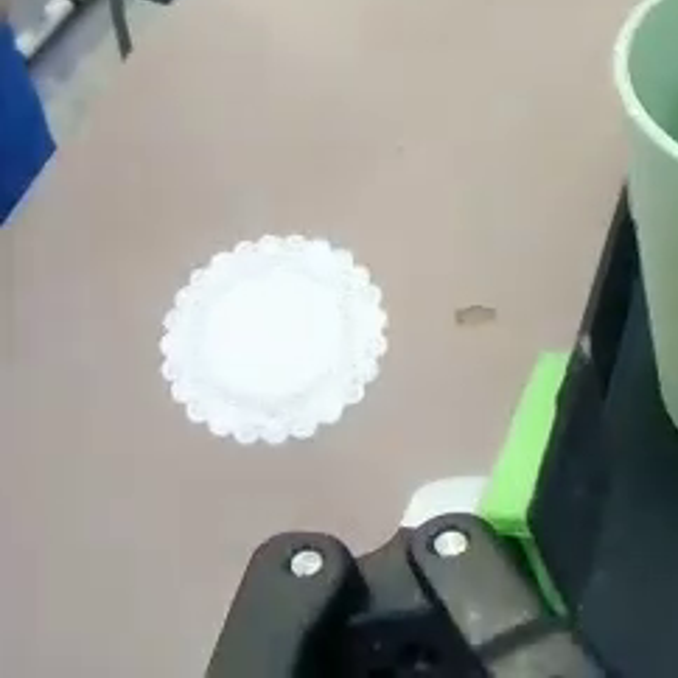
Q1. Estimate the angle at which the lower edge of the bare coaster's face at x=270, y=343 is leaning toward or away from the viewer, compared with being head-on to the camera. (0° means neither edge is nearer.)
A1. Toward by 35°

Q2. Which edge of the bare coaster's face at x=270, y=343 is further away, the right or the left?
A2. Left

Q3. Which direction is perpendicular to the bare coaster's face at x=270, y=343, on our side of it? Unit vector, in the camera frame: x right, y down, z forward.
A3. x=-0.23, y=-0.55, z=-0.80

